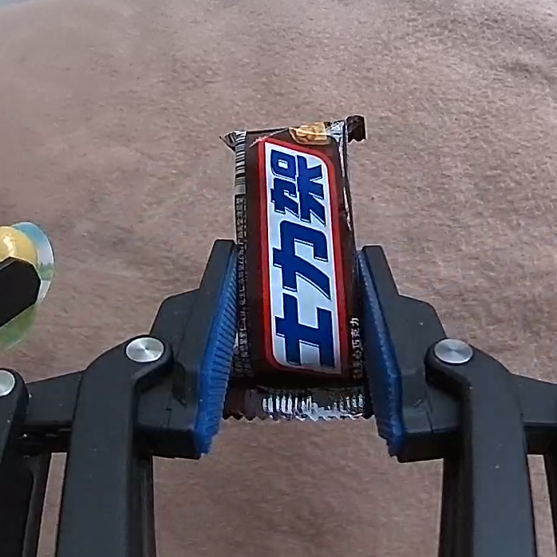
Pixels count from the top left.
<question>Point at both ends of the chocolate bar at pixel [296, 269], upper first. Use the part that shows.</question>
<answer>[293, 117] and [300, 419]</answer>
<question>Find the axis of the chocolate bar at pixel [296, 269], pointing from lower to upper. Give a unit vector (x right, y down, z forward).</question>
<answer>[-0.01, -0.97, 0.24]</answer>
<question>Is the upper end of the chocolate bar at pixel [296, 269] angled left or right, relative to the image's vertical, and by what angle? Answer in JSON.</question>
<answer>{"direction": "left", "degrees": 1}</answer>
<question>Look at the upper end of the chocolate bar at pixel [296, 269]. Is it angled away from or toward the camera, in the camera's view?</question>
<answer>Away.</answer>
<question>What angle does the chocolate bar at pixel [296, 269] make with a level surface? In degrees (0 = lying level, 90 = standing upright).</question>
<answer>5 deg.</answer>
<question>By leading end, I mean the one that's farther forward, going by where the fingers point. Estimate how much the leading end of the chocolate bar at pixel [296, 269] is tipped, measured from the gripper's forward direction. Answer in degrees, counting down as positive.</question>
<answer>-44</answer>
